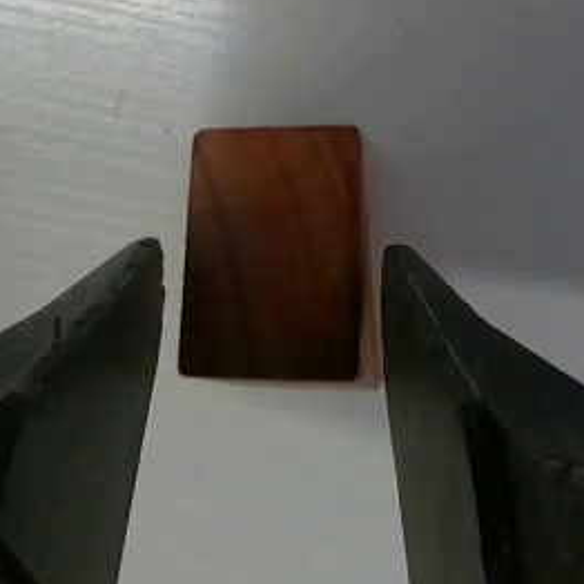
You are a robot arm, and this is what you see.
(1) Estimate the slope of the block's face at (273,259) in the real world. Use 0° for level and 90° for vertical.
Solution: 38 degrees
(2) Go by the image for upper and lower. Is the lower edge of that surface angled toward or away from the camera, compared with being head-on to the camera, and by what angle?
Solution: toward the camera by 2 degrees
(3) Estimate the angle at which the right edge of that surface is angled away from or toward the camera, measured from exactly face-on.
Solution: toward the camera by 8 degrees
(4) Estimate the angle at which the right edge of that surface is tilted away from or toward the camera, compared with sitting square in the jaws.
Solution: toward the camera by 5 degrees
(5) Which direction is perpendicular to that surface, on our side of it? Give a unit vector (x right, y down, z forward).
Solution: (-0.12, 0.00, -0.99)
